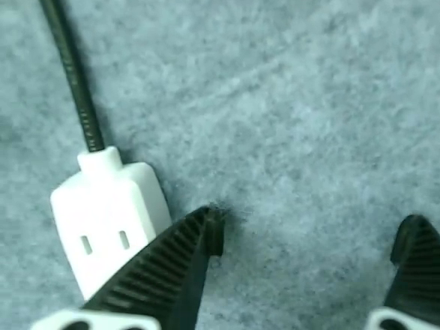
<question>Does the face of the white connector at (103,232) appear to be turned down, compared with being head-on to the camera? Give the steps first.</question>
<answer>Normal (right, down, forward): x=-0.15, y=0.36, z=-0.92
Result: yep</answer>
